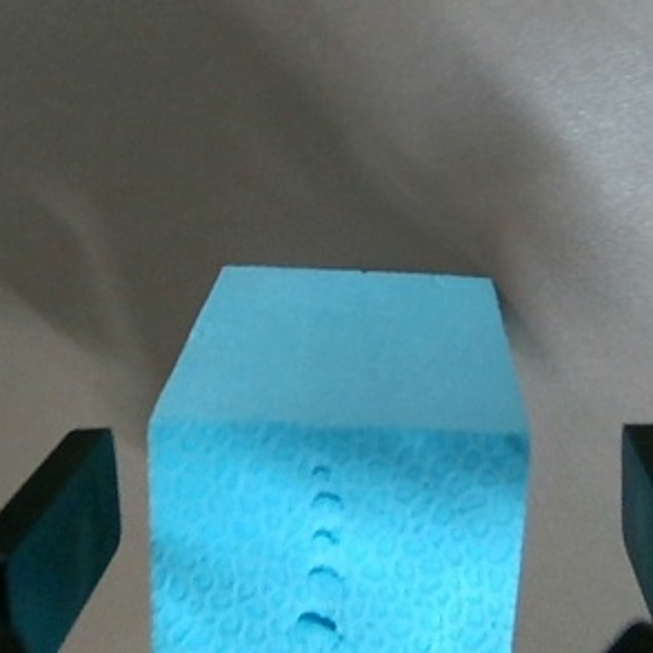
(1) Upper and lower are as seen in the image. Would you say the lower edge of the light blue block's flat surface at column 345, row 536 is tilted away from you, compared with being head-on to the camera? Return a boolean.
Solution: True
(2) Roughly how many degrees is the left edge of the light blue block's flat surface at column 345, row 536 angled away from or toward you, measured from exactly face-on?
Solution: Away from me by 3°
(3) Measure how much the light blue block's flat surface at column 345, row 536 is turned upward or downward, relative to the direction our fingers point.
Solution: Downward by 4°
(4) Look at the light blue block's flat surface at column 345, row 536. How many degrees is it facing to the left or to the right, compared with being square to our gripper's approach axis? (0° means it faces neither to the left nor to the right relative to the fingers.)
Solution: To the right by 1°
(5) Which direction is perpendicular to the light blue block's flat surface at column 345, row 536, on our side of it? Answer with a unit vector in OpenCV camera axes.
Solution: x=-0.07, y=0.40, z=-0.91
